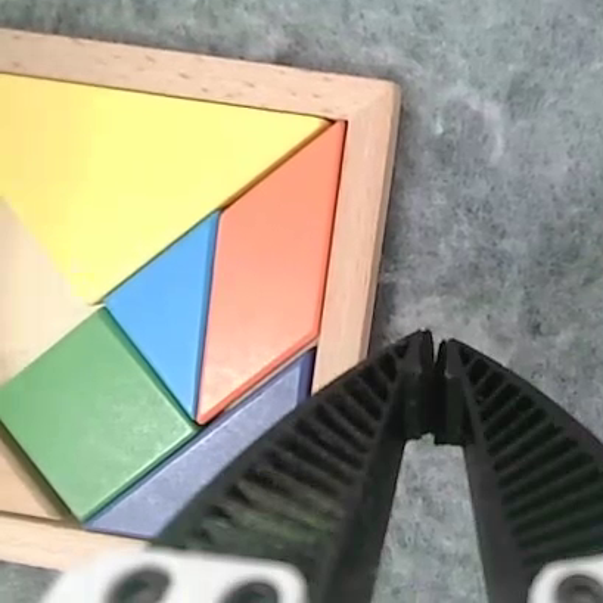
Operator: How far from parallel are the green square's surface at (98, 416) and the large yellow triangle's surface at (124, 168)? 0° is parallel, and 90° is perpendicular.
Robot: 2°
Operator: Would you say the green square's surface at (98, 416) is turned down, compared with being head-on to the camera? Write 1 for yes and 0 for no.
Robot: 1
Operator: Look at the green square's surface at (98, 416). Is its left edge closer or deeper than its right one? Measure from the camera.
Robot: deeper
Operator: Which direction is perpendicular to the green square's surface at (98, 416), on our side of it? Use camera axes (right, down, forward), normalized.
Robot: [-0.32, 0.12, -0.94]
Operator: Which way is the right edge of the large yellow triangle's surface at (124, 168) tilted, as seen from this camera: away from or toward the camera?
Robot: toward the camera
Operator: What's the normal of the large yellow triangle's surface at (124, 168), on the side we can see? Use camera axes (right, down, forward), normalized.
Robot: [-0.30, 0.10, -0.95]
